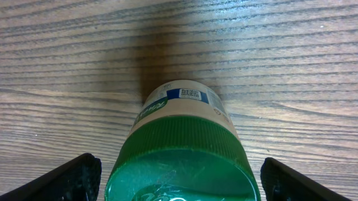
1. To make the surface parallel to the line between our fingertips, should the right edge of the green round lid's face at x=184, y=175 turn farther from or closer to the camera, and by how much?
turn it farther from the camera by 1°
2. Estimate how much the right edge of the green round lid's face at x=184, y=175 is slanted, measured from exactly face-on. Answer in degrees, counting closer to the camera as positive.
0
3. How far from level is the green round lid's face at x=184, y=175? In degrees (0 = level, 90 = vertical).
4°
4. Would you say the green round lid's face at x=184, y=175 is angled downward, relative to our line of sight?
yes
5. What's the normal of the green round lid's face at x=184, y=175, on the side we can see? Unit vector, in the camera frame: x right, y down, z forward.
x=-0.03, y=0.32, z=-0.95
